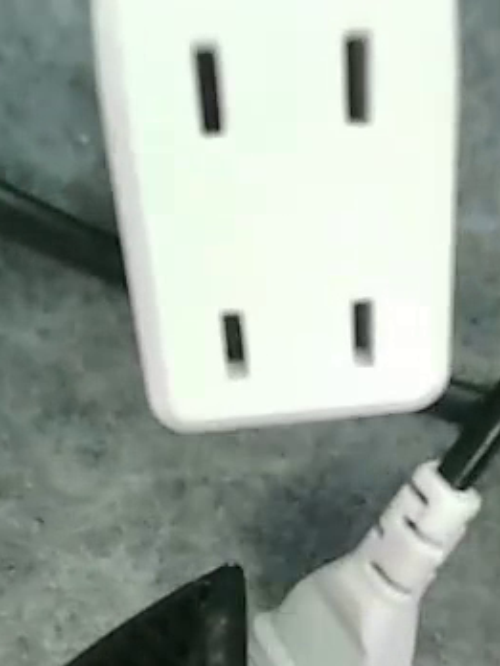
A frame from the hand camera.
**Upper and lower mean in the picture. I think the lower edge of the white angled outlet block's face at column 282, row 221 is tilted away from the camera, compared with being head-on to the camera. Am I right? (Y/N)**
Y

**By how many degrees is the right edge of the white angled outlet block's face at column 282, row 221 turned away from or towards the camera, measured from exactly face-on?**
0°

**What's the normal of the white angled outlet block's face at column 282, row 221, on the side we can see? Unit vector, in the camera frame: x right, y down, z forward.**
x=-0.03, y=0.32, z=-0.95

